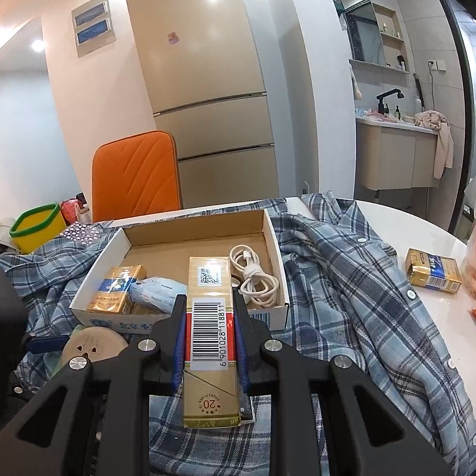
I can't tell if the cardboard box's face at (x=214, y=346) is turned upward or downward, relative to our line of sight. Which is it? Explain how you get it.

Normal (right, down, forward): (0.09, -0.71, -0.70)
Result: Upward

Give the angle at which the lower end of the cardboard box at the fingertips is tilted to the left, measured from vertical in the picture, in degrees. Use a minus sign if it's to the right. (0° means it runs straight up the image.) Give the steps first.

Ends: lower (x=214, y=428); upper (x=208, y=256)
Result: -2

